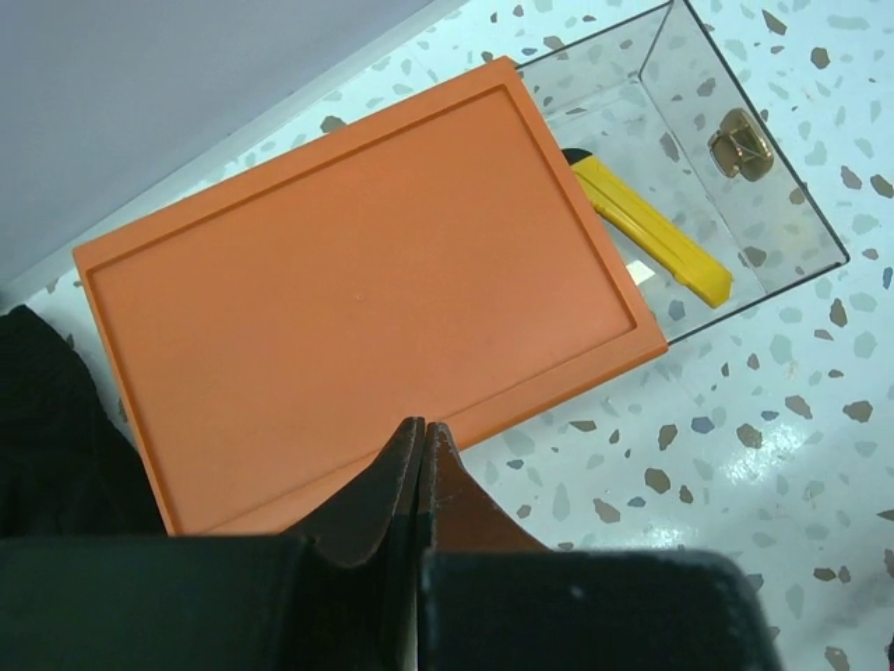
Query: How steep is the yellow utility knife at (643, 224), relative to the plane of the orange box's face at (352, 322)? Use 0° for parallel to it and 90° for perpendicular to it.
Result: 4°.
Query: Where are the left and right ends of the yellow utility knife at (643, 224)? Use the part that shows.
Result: (561, 152) and (728, 298)
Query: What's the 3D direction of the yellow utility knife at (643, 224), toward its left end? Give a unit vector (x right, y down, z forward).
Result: x=-0.73, y=-0.68, z=0.10
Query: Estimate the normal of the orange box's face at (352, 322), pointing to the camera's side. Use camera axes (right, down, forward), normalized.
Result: x=-0.05, y=-0.18, z=-0.98
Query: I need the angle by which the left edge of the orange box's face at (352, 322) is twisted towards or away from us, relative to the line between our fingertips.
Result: 3° away.
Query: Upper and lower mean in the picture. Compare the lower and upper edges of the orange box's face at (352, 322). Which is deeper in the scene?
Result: Upper.
